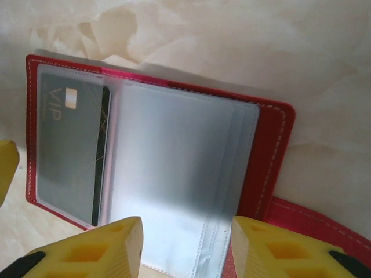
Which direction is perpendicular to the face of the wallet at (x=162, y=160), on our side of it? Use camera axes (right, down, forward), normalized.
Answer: [-0.35, 0.20, -0.92]
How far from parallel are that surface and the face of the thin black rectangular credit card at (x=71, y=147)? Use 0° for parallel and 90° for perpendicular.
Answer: 4 degrees.
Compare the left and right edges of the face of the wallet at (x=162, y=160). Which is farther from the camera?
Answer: The left edge.
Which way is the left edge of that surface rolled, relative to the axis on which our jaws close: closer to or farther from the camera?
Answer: Farther from the camera.
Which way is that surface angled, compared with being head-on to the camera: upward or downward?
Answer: Downward.
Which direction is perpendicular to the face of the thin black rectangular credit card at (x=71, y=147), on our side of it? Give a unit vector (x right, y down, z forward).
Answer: [-0.40, 0.14, -0.91]
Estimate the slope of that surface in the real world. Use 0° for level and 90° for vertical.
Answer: 2 degrees.
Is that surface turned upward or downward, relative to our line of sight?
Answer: Downward.
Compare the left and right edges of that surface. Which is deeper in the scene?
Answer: The left edge.
